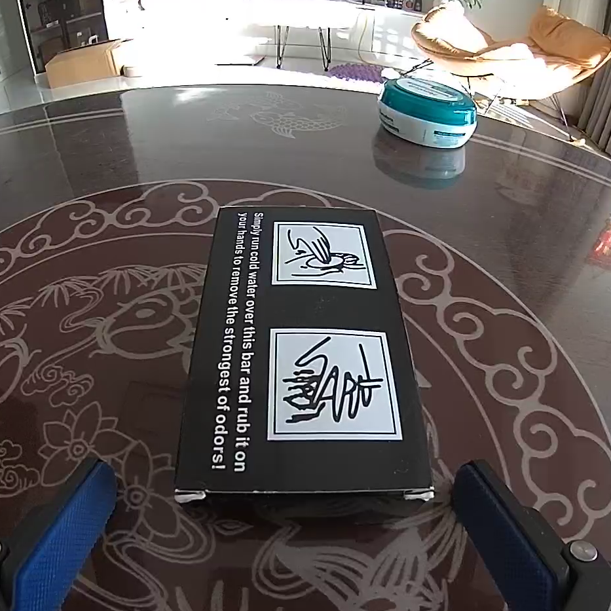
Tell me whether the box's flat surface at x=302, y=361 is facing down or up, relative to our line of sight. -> up
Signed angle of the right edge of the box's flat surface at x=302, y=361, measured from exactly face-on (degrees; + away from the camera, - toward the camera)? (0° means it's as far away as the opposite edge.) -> 3
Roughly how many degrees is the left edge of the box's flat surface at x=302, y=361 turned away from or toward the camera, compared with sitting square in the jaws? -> 0 deg
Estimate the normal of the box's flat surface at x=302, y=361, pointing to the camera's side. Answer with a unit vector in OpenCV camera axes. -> (0.04, -0.66, -0.75)
